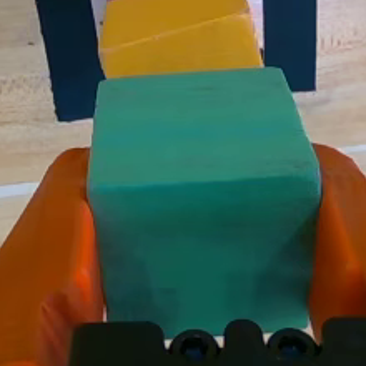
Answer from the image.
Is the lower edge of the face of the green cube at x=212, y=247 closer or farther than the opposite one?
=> Farther
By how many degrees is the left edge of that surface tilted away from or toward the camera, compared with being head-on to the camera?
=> Toward the camera by 4 degrees
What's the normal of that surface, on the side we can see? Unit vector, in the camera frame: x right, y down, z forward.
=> x=0.02, y=0.59, z=-0.81
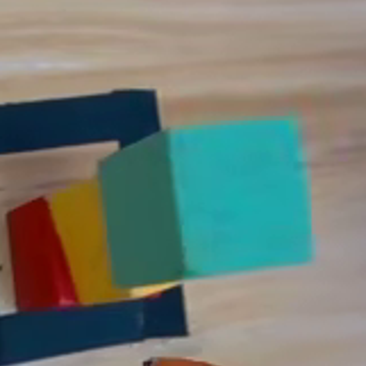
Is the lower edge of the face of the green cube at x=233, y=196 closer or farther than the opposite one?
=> Closer
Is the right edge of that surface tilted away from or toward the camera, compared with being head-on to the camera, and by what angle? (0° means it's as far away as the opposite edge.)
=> Away from the camera by 35 degrees
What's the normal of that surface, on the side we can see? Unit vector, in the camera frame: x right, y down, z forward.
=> x=0.52, y=-0.17, z=-0.83
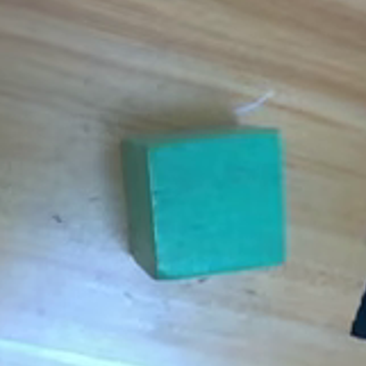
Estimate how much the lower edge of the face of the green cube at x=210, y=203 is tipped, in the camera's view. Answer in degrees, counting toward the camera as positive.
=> -7
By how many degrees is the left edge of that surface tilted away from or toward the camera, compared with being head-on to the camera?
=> Toward the camera by 16 degrees
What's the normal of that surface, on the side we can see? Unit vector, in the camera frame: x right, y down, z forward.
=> x=0.24, y=0.10, z=-0.97
